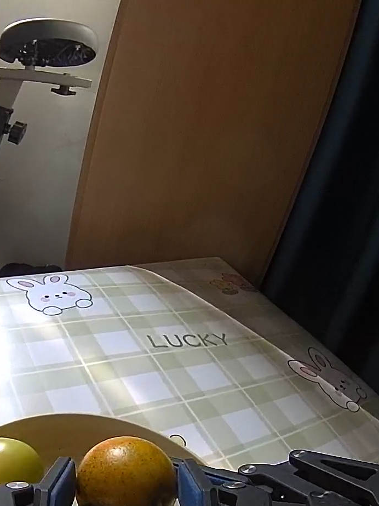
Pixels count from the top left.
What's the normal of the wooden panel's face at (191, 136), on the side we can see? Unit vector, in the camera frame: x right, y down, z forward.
x=0.11, y=0.40, z=-0.91
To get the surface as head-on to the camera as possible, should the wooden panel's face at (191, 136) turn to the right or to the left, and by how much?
Turn it to the left by 7°
